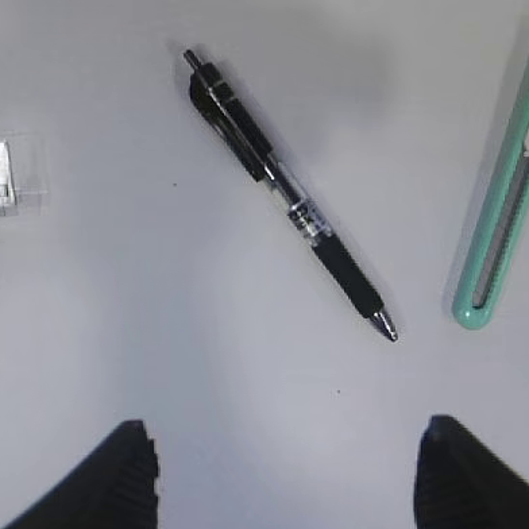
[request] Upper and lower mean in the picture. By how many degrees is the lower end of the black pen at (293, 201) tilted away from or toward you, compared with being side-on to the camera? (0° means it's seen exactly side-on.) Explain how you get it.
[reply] Ends: lower (397, 338); upper (182, 54)
Axis, upper to lower (right, down, forward): (0.61, 0.79, 0.08)
Result: away from me by 2 deg
